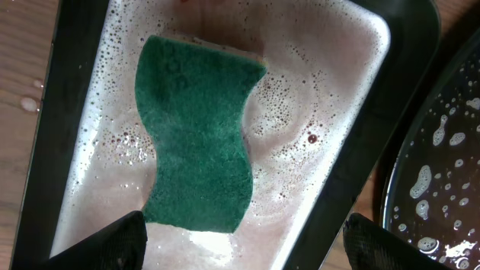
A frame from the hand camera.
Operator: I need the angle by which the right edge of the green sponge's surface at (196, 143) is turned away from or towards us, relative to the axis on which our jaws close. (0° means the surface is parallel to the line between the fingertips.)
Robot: 4° away
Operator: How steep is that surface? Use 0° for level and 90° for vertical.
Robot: 4°
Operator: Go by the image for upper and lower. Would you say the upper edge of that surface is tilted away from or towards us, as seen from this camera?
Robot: towards
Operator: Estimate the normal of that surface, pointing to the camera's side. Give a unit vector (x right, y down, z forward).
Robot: [0.06, 0.31, -0.95]
